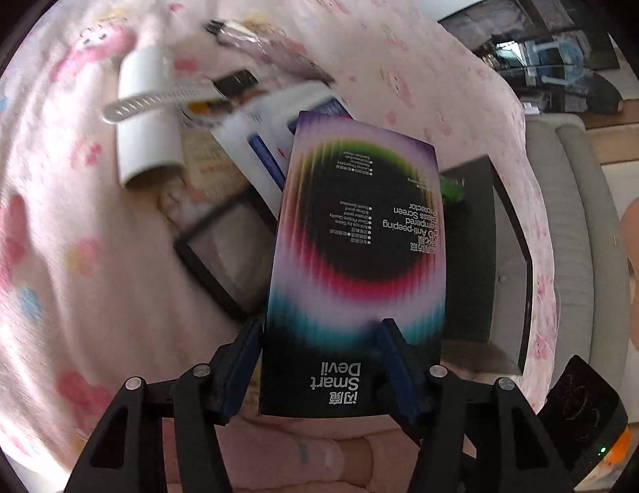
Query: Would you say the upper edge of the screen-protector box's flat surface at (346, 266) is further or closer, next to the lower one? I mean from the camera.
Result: further
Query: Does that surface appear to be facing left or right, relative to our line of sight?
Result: right
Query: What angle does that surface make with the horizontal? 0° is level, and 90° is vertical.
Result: 24°
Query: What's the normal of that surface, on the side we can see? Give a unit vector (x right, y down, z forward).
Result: (0.20, -0.24, -0.95)
